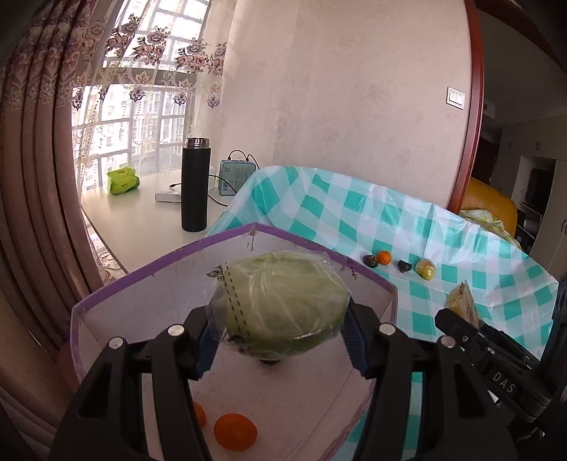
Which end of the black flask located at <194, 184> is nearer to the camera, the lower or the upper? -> upper
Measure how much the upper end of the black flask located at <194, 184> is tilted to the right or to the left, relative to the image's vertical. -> right by 2°
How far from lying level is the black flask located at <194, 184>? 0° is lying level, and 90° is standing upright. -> 87°
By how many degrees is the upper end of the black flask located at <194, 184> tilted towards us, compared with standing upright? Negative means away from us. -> -3
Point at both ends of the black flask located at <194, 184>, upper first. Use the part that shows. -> <197, 137> and <194, 231>
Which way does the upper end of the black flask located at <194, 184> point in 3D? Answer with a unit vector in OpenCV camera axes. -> [0.16, -0.89, -0.42]
